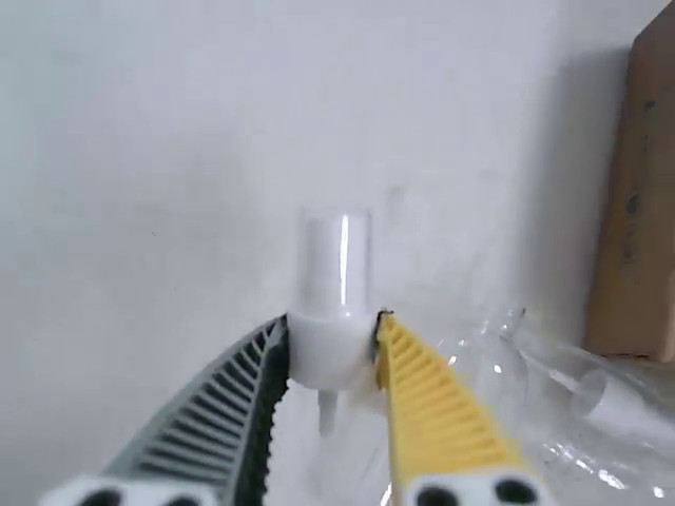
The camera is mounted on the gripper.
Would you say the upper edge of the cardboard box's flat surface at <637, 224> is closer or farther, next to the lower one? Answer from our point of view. Farther.
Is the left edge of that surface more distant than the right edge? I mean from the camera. Yes.
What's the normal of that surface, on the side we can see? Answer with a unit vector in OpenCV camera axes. [-0.97, -0.23, 0.05]
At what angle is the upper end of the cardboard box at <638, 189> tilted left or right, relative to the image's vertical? Right by 5°.
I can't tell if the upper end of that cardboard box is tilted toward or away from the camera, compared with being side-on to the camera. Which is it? Away from the camera.
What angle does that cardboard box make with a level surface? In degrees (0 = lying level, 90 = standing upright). 6°.
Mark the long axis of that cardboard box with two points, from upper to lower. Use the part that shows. <651, 5> and <623, 358>
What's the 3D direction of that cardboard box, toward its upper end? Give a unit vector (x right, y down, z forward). [0.24, -0.94, 0.25]
